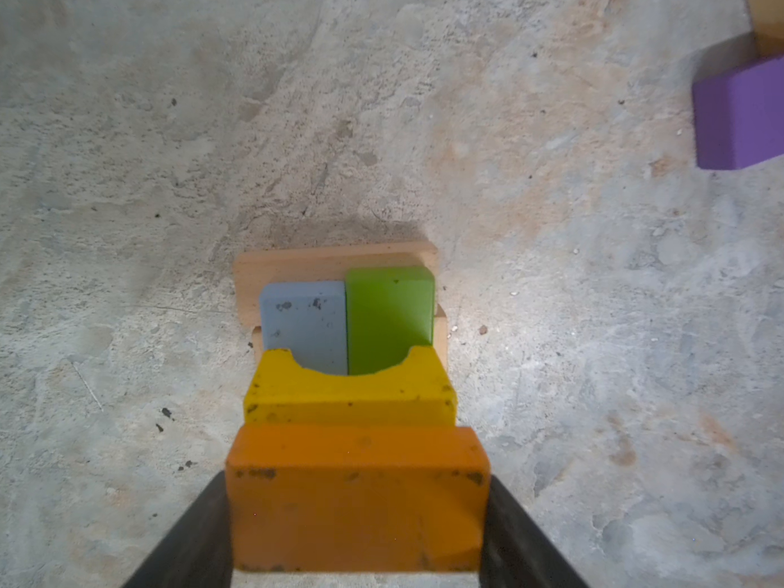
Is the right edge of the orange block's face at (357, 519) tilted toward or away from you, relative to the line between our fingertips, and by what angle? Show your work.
Normal (right, down, forward): x=0.11, y=0.29, z=-0.95
Line between the fingertips: x=0.99, y=-0.01, z=0.12
Result: 0°.

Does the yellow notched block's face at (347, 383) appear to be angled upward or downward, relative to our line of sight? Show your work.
Normal (right, down, forward): x=0.02, y=-0.94, z=-0.34
Result: Up.

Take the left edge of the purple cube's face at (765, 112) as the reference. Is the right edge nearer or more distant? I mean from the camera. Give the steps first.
Normal (right, down, forward): x=0.10, y=0.33, z=-0.94
Result: More distant.

